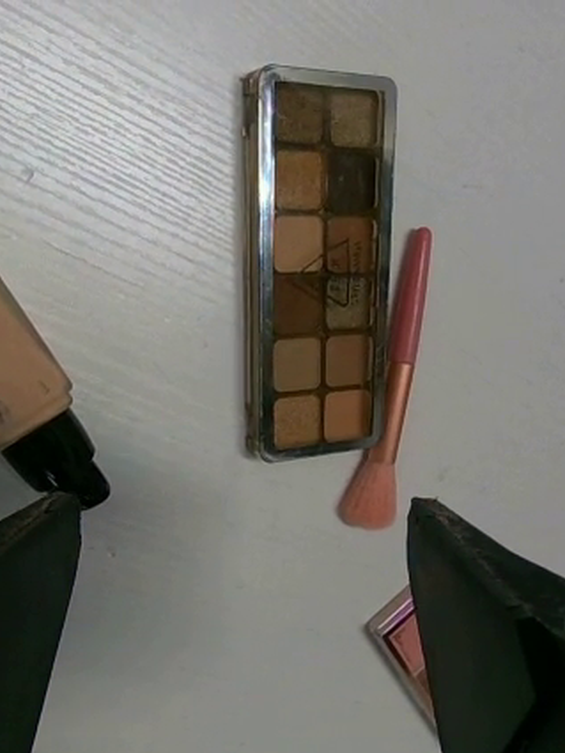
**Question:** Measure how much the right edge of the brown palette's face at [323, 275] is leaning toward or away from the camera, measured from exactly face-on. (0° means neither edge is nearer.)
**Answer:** away from the camera by 30 deg

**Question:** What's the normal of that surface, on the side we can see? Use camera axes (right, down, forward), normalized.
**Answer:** (0.44, 0.17, -0.88)

